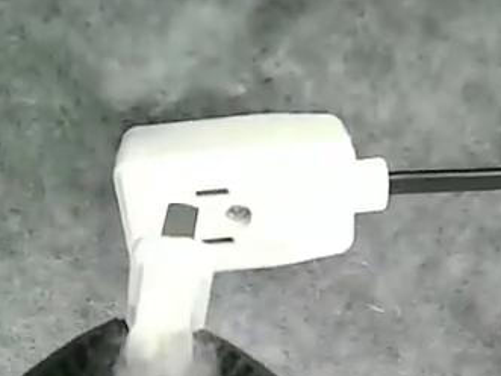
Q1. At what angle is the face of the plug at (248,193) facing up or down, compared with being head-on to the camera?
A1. Down by 26°

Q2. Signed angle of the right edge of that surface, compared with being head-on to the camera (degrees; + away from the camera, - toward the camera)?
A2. 7

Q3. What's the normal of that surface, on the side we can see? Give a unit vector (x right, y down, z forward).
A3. (0.11, 0.43, -0.90)

